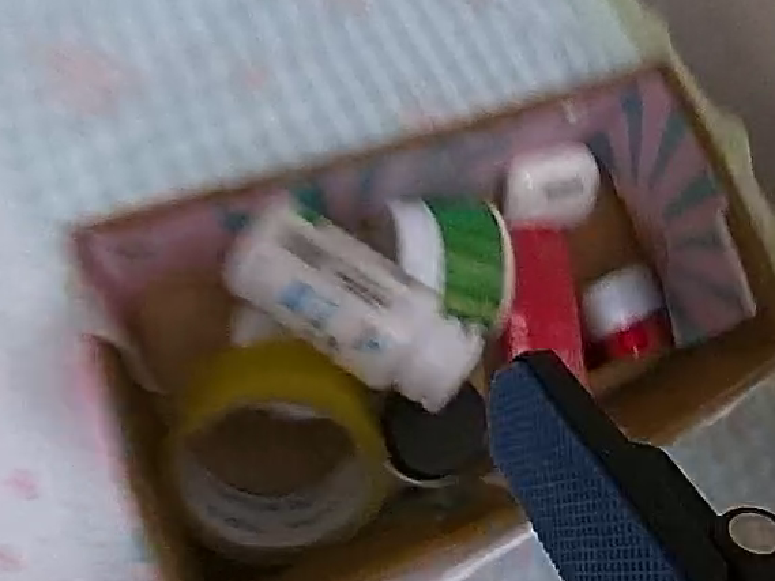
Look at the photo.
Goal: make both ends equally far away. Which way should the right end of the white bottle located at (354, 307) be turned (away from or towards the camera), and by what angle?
turn it towards the camera by 6°

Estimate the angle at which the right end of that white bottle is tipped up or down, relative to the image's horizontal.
down by 34°

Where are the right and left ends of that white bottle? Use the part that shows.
(465, 381) and (243, 232)

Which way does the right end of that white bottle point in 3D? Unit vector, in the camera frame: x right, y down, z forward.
x=0.82, y=0.56, z=0.13

